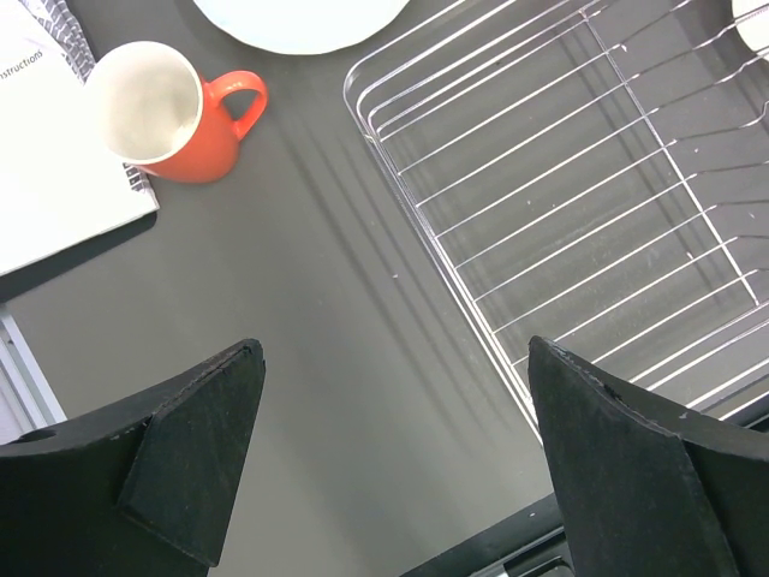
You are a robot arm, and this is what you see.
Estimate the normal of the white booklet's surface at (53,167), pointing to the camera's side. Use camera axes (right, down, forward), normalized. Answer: (-0.08, 0.02, -1.00)
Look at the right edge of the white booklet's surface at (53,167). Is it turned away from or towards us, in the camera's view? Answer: Towards
